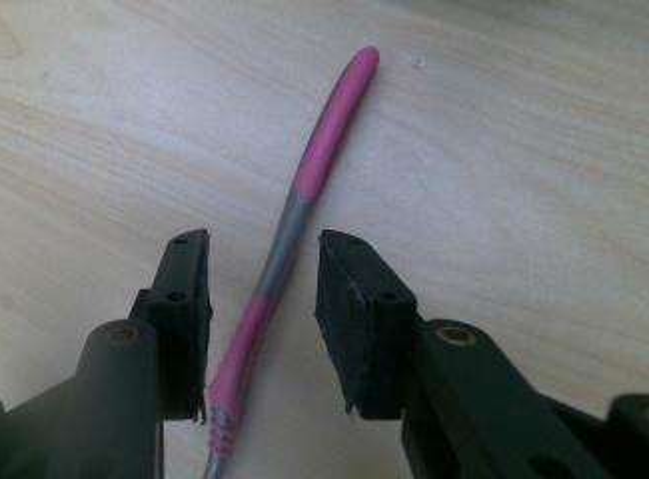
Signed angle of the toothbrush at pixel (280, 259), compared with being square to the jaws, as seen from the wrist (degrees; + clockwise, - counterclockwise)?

21

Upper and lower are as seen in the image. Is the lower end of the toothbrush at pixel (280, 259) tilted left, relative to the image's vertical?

yes

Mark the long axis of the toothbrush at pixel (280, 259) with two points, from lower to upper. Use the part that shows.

(196, 474) and (362, 43)

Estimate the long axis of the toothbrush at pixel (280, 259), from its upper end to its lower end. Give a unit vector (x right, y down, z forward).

x=-0.36, y=0.93, z=-0.03

